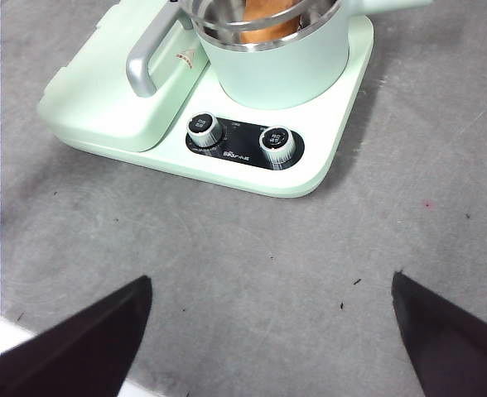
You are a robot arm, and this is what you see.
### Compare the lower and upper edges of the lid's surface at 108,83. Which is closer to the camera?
lower

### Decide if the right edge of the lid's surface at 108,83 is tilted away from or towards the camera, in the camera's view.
towards

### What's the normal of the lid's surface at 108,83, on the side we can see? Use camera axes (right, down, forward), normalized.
[-0.28, -0.47, -0.84]

